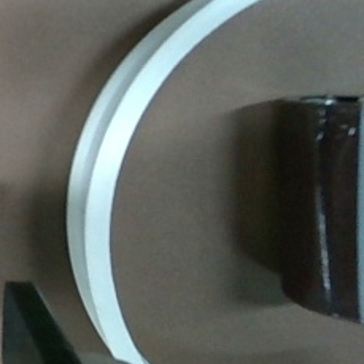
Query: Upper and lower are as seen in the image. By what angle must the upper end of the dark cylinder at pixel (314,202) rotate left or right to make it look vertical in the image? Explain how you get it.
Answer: Ends: upper (314,96); lower (315,314)
Result: 0 degrees
